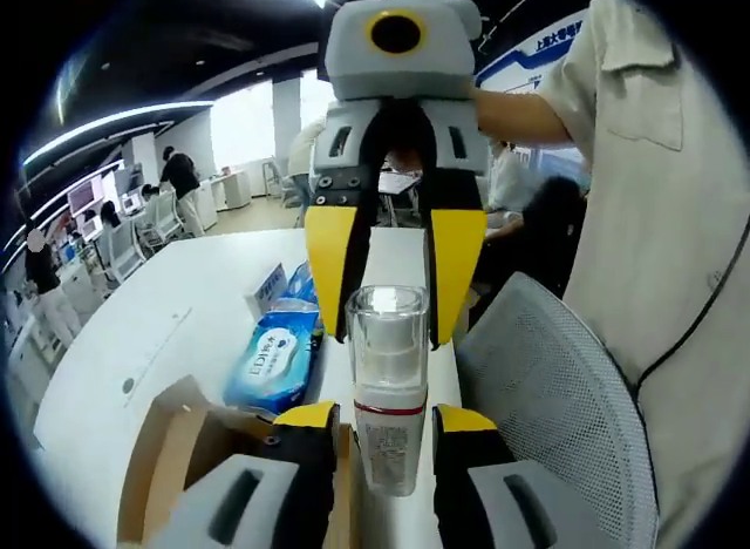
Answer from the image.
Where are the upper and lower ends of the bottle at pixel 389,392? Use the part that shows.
385,285 and 392,496

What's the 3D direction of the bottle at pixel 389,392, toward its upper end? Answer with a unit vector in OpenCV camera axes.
(-0.04, -0.99, -0.12)

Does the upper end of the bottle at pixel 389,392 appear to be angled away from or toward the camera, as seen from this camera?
Toward the camera.

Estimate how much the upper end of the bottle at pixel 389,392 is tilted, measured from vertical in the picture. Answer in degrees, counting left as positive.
2

